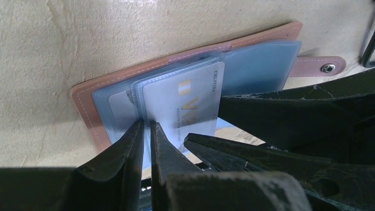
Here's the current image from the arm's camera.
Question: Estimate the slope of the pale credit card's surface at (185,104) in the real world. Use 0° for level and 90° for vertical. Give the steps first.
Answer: Normal (right, down, forward): (0.44, 0.64, -0.63)
Up: (0.46, 0.69, -0.56)
Result: 5 degrees

